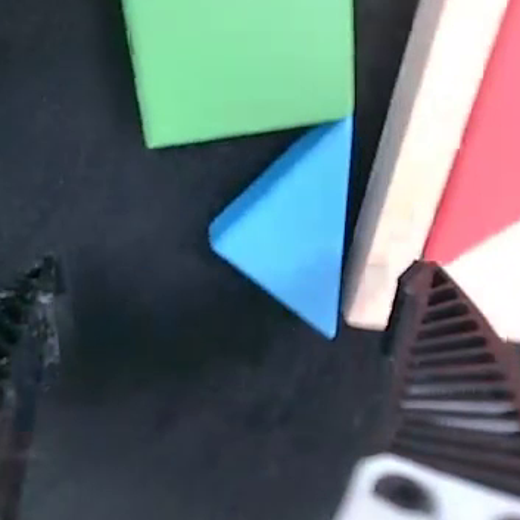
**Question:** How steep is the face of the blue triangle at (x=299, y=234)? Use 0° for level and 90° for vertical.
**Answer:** 1°.

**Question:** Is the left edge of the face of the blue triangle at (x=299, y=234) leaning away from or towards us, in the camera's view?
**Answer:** Towards.

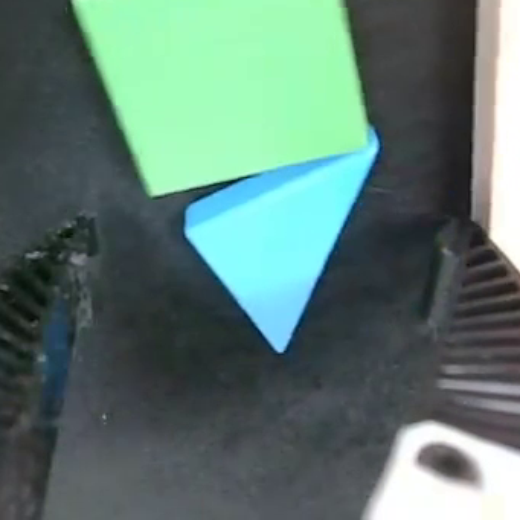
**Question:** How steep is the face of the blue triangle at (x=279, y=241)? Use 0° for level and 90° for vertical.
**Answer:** 3°.

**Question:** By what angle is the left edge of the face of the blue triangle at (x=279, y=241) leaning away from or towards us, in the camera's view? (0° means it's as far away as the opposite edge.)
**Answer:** Towards by 6°.

